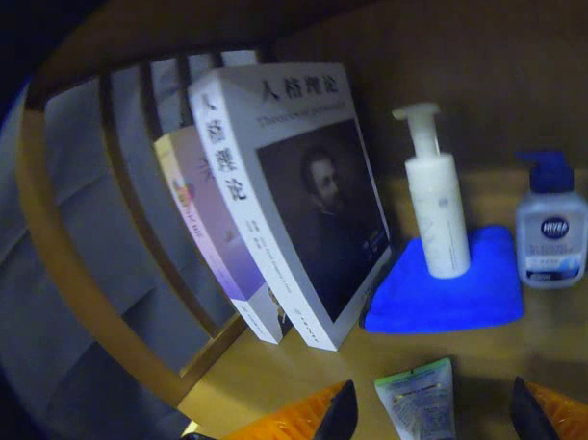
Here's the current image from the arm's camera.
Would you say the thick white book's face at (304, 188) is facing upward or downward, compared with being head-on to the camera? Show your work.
Normal (right, down, forward): [0.71, -0.08, -0.70]
Result: upward
